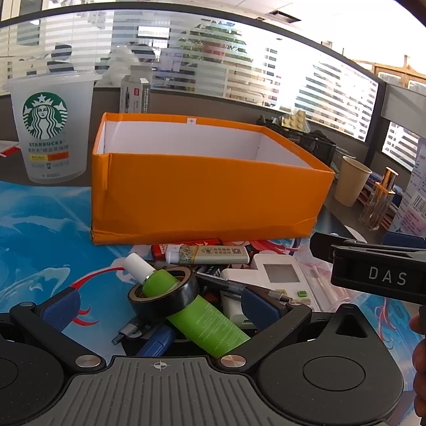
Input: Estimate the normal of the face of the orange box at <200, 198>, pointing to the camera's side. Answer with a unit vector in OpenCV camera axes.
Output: x=0.30, y=0.54, z=-0.79
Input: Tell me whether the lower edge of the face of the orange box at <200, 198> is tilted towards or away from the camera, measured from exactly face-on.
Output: Away from the camera
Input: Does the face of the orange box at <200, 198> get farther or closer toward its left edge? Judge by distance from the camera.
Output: Closer
